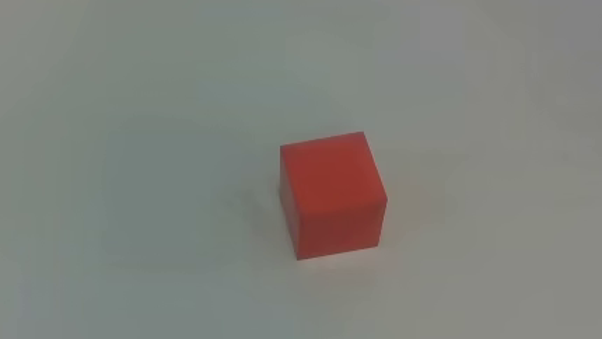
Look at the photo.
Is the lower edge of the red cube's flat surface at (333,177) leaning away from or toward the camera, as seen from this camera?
toward
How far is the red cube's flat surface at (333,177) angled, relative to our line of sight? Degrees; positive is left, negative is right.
-3
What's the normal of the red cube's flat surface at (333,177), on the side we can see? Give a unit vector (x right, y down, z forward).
[0.01, -0.57, -0.82]
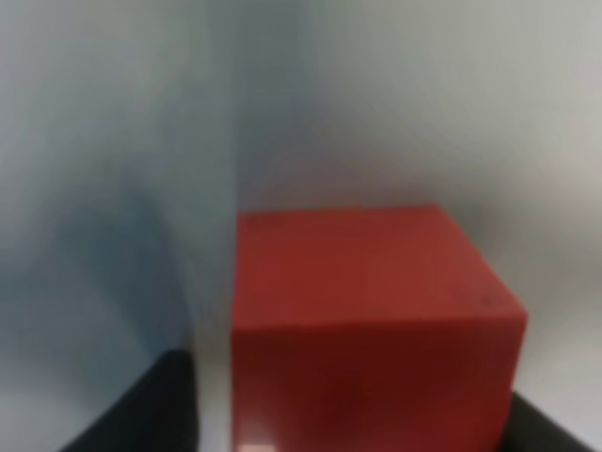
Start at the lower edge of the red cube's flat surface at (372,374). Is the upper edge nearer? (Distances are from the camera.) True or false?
true
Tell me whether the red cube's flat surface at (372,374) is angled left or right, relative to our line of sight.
right
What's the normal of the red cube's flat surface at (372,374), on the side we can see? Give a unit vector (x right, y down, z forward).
[0.08, 0.36, -0.93]
